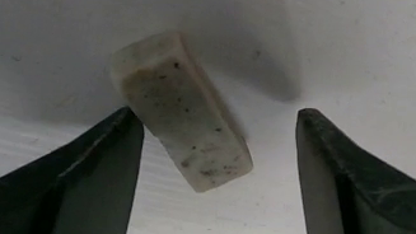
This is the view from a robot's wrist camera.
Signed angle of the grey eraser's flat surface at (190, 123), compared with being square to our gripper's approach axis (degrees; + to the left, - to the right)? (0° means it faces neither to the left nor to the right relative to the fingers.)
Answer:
-9
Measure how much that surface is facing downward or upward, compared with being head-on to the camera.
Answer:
45° down
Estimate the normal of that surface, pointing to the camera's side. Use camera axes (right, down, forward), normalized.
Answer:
(0.10, 0.69, -0.71)
